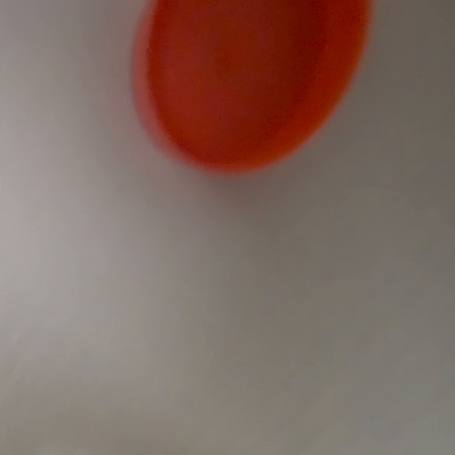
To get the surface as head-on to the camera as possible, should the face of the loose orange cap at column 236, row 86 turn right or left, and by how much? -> turn it left by 26°
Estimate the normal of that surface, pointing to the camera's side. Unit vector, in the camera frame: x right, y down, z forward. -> (0.45, 0.07, -0.89)
